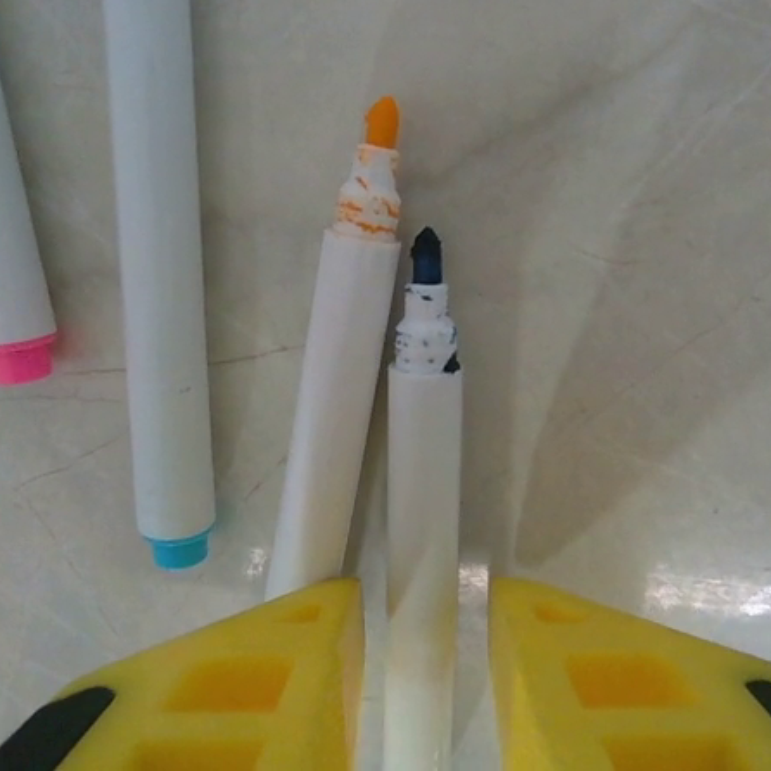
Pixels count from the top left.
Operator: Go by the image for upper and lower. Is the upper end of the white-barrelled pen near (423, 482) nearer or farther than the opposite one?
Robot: nearer
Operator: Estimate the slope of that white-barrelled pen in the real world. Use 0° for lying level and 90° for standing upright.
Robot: 3°
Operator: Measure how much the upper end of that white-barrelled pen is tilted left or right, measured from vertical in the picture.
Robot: 1° right
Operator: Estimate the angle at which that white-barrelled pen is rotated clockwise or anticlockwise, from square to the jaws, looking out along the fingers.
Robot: 1° clockwise
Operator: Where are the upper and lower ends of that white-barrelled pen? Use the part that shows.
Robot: (427, 229) and (417, 770)
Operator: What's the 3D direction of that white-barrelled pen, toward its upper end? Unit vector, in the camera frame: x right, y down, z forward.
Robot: x=0.00, y=-0.96, z=-0.27
